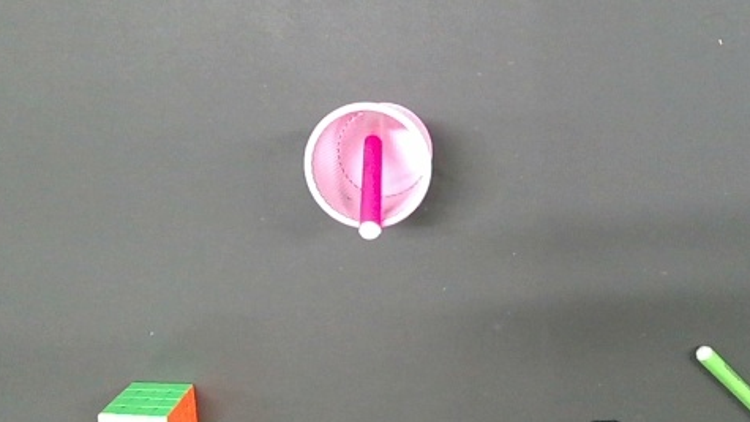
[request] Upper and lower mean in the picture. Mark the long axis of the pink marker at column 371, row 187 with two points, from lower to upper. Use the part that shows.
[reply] column 369, row 239 and column 372, row 135
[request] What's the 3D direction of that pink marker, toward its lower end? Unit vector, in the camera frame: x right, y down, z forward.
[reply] x=-0.02, y=0.76, z=-0.65
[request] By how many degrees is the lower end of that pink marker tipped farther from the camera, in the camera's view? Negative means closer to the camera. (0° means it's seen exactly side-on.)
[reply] -43
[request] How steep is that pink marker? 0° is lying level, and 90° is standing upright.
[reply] 52 degrees
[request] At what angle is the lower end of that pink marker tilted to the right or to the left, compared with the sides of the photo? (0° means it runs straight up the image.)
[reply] 2 degrees to the left
